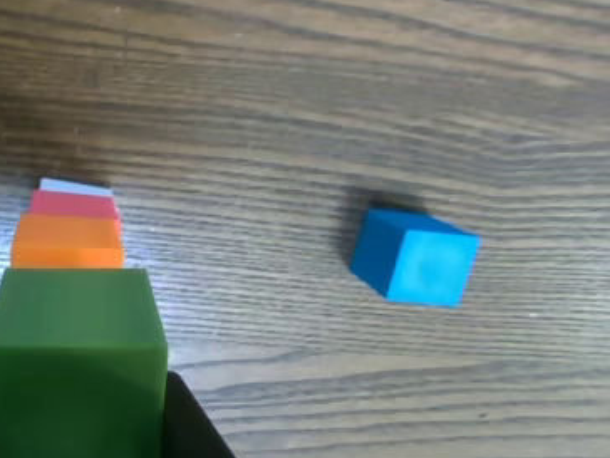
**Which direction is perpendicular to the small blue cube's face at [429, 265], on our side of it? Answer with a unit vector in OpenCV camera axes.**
x=0.36, y=0.25, z=-0.90

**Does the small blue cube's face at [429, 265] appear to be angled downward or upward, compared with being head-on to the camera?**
down

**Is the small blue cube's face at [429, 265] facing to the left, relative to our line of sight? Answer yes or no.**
no

